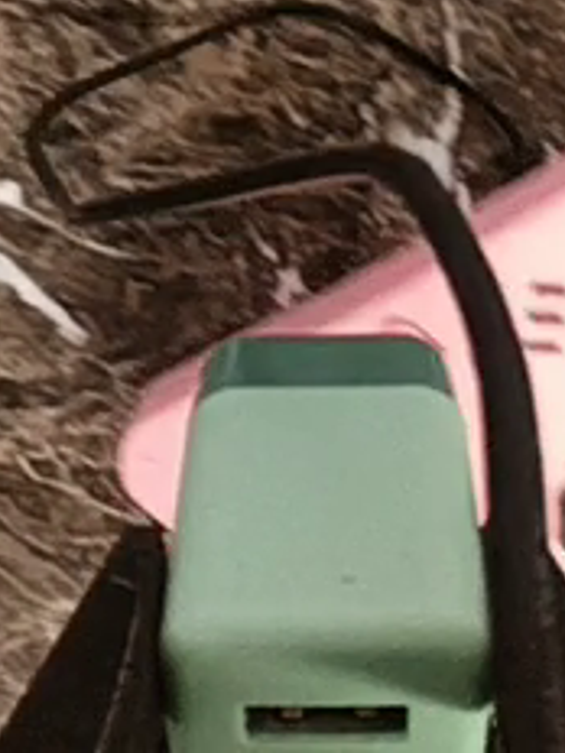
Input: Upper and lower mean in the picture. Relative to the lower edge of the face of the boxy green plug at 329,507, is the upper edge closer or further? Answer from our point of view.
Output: further
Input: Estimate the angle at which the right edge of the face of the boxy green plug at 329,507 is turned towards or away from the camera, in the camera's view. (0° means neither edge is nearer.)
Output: towards by 2°
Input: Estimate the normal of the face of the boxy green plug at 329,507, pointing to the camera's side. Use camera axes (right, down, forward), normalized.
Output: (-0.04, -0.83, -0.56)
